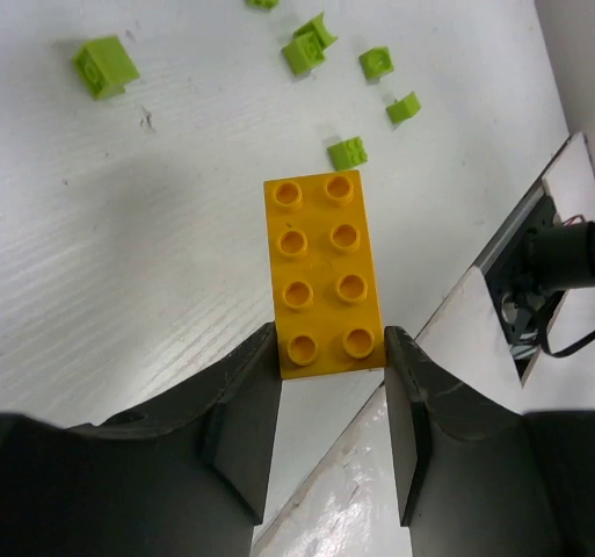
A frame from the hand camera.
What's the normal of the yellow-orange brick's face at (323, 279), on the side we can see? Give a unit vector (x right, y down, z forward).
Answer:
[-0.13, -0.25, -0.96]
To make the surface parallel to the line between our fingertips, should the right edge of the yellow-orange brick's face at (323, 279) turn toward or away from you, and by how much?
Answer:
0 deg.
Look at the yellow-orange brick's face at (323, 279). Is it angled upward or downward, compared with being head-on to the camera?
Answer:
Upward.
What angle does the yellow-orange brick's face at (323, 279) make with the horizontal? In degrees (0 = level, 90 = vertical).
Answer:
47 deg.
